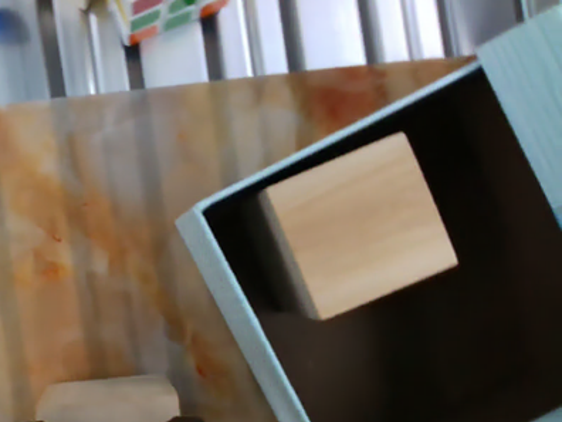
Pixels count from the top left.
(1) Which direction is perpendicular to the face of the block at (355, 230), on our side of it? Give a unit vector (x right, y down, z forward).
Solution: x=0.26, y=-0.08, z=-0.96
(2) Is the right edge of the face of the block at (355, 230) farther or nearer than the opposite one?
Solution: farther
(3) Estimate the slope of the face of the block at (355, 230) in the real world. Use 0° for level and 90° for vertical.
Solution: 1 deg
